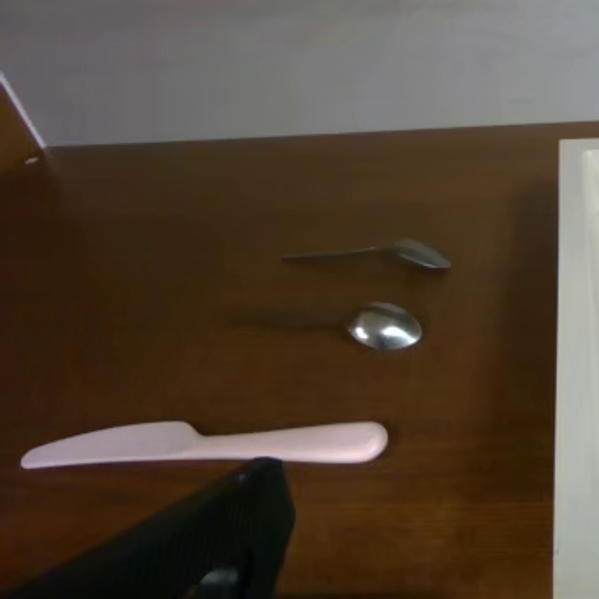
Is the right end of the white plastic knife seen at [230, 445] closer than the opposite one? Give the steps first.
Ends: right [386, 445]; left [26, 445]
Axis, left to right (right, down, forward): [0.88, -0.01, -0.48]
Result: yes
